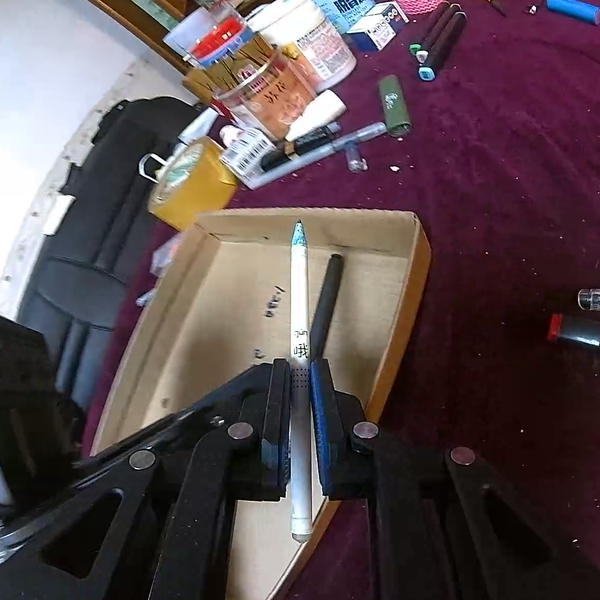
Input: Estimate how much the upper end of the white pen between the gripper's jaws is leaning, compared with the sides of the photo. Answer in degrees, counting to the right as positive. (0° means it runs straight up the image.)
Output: -1
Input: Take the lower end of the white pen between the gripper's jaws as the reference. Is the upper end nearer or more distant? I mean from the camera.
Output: More distant
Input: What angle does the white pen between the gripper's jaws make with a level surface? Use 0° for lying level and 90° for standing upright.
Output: 7 degrees
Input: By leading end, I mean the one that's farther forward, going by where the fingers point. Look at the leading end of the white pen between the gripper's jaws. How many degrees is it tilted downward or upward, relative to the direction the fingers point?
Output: Up by 38 degrees
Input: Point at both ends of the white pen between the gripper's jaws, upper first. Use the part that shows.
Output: column 298, row 222 and column 302, row 541
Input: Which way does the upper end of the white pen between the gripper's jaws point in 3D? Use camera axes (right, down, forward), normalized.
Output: [-0.01, -0.82, 0.57]
